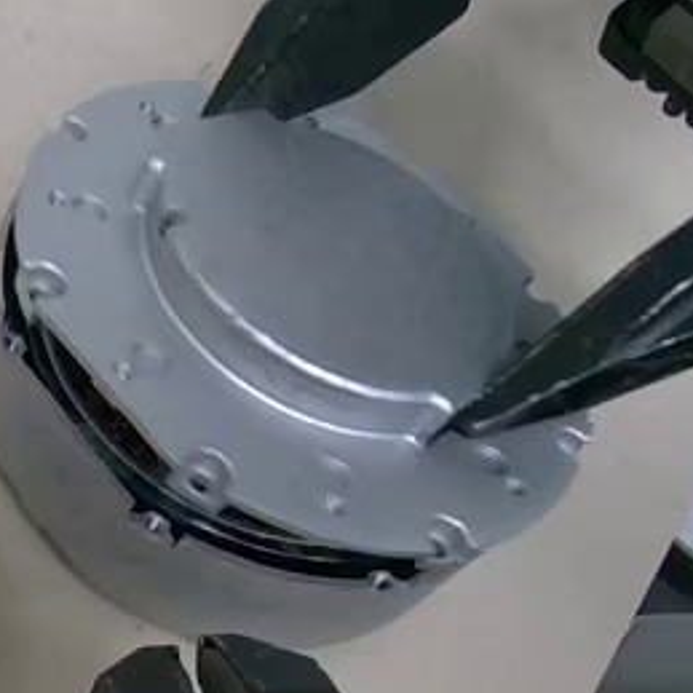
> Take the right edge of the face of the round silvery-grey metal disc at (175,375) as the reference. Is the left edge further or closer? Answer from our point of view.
Closer
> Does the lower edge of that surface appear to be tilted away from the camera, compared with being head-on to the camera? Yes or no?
No
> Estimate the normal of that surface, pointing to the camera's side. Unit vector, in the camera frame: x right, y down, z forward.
x=0.43, y=-0.56, z=-0.70
